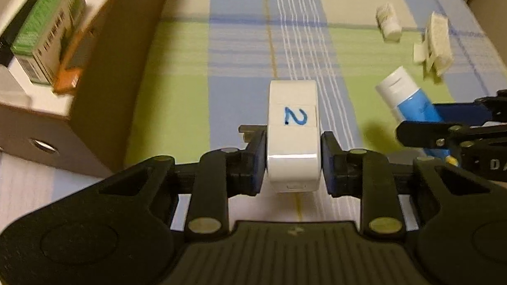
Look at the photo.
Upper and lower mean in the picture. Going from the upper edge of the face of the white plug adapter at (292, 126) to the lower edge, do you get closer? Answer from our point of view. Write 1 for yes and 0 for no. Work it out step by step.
Normal (right, down, forward): [-0.14, -0.33, -0.93]
Result: 1
